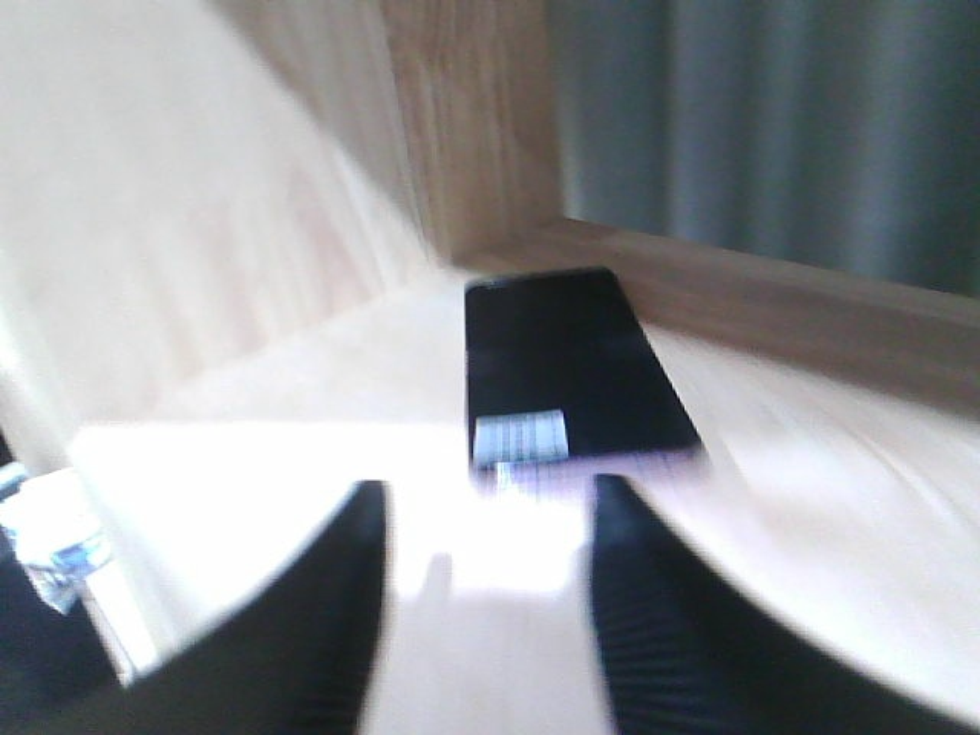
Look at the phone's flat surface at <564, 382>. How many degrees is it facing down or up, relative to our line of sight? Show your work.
Normal (right, down, forward): x=-0.11, y=-0.86, z=-0.49
Result: 59° up
